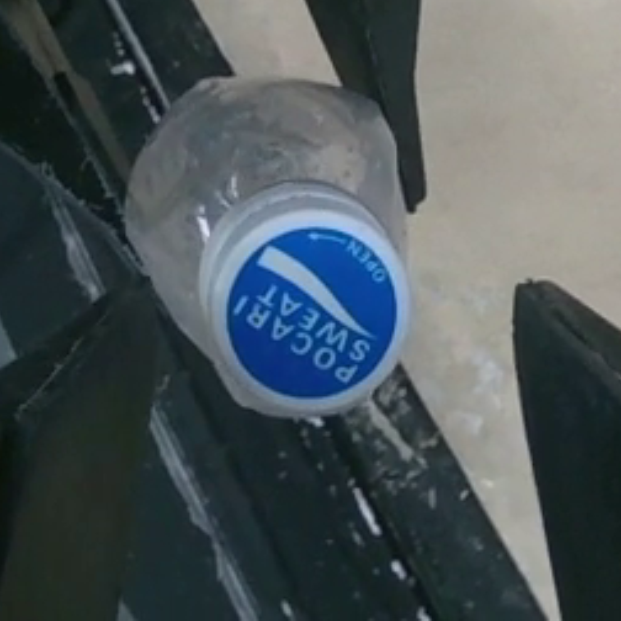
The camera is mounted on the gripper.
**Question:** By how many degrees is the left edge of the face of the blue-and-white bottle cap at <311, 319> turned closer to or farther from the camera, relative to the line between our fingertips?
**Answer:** 5 deg closer to the camera

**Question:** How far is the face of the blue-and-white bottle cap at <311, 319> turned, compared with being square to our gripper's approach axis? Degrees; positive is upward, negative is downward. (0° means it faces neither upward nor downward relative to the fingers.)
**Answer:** 45

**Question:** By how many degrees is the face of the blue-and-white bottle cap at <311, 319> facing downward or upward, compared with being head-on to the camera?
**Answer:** 12 deg downward

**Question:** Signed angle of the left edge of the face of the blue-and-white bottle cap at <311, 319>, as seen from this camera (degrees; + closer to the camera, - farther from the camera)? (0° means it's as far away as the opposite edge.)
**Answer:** 4

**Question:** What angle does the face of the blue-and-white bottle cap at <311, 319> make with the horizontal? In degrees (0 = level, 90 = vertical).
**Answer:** 25 deg

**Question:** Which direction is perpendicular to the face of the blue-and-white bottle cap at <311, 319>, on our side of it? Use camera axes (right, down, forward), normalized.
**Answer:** x=0.06, y=0.20, z=-0.98

